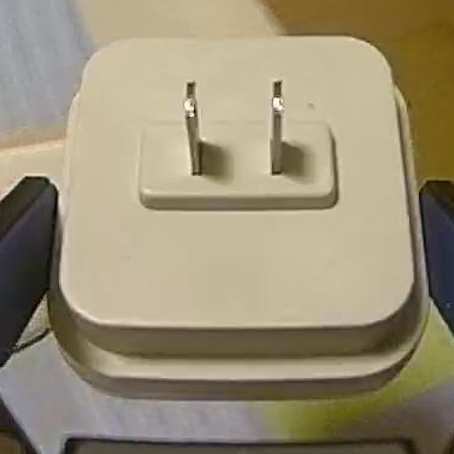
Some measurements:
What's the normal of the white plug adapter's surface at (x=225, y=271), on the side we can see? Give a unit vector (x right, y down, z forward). (-0.03, -0.47, -0.88)
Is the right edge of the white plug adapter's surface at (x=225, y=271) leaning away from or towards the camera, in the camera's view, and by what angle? towards by 2°
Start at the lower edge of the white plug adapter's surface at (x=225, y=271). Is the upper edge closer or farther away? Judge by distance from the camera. farther away
